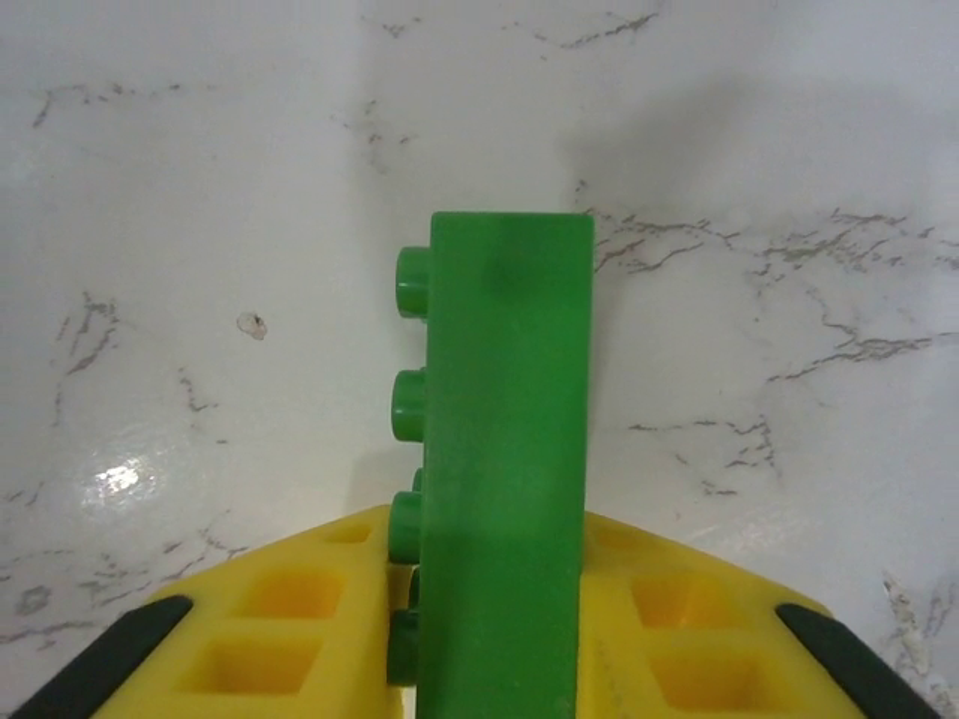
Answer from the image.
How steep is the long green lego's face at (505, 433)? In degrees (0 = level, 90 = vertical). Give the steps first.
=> Normal (right, down, forward): [-0.06, 0.02, -1.00]
Up: [0.11, 0.02, -0.99]
Result: 10°
